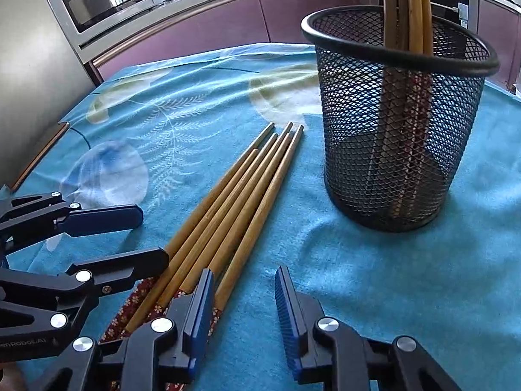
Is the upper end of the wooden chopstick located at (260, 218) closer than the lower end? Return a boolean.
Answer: False
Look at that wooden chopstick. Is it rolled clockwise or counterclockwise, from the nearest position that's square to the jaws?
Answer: Clockwise
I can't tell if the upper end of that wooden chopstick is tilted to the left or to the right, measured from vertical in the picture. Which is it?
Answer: To the right
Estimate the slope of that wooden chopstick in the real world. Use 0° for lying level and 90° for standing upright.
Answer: 0°
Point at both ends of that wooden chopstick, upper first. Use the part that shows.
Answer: (302, 126) and (215, 309)
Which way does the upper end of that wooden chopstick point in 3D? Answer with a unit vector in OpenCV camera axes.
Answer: x=0.38, y=-0.76, z=0.53
